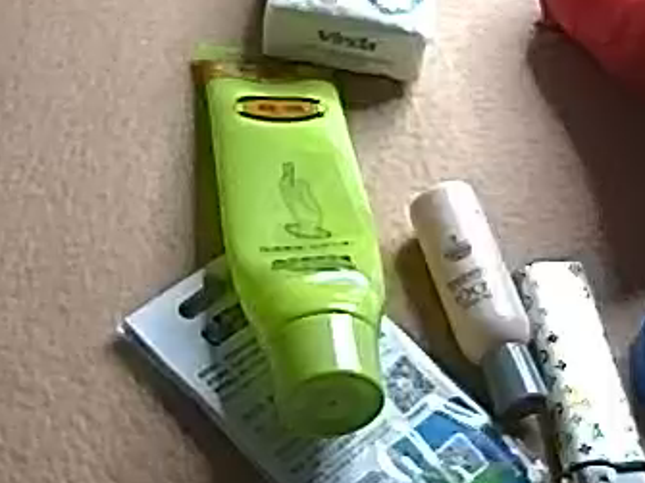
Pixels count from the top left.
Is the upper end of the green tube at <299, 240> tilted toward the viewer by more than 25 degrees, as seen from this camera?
no
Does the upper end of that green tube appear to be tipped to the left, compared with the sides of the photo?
yes
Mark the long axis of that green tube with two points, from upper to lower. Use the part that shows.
<260, 45> and <337, 436>
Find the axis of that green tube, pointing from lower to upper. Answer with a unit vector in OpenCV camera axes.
[-0.15, -0.67, 0.73]
